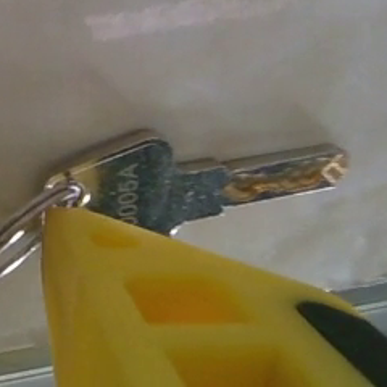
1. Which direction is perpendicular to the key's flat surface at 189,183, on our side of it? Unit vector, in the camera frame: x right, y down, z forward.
(0.45, 0.51, -0.73)
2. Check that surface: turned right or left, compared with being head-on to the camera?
Right.
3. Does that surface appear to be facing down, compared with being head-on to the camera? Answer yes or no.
Yes.
